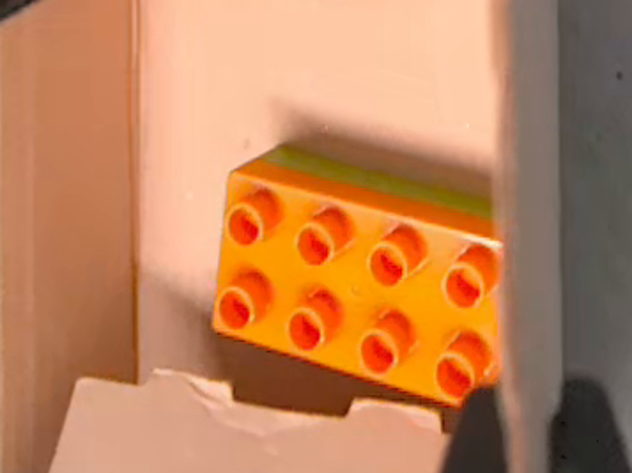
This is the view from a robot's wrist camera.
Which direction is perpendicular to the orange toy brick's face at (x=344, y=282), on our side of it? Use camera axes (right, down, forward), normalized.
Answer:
x=-0.41, y=0.26, z=-0.87
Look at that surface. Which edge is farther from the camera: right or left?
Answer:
Left
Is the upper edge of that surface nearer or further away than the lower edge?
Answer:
Nearer
